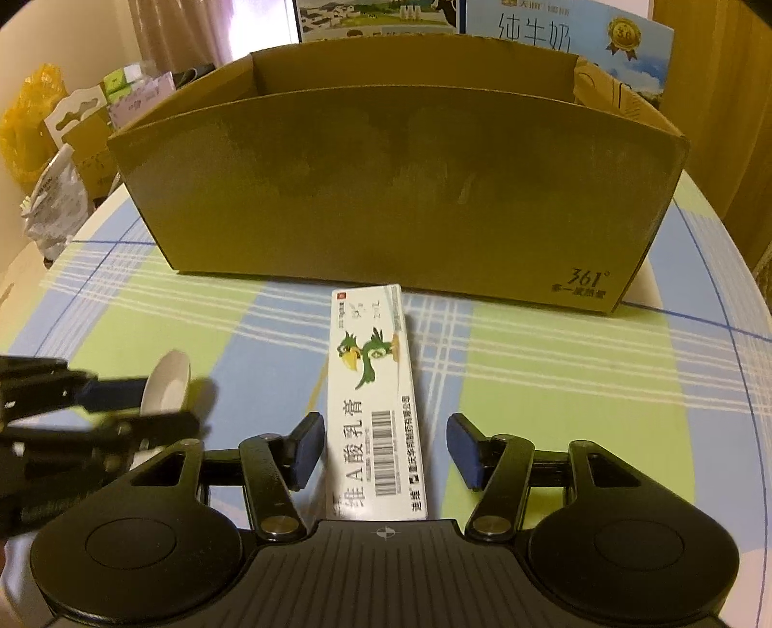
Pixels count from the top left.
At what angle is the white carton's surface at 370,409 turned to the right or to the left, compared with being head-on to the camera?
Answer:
6 degrees left.
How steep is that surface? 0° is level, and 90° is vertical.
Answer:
5 degrees.
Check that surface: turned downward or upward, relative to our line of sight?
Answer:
Up.
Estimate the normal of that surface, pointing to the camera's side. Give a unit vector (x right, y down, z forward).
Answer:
x=-0.06, y=-0.69, z=-0.73
